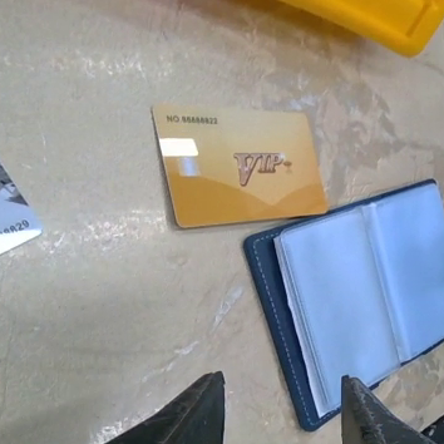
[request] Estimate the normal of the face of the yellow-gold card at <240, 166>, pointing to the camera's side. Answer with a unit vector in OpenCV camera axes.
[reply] x=0.50, y=-0.23, z=-0.83
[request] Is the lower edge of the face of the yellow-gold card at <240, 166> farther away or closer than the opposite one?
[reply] Closer
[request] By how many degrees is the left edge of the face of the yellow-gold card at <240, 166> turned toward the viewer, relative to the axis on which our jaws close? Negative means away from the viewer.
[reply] 39
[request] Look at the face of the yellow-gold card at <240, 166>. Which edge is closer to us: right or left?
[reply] Left
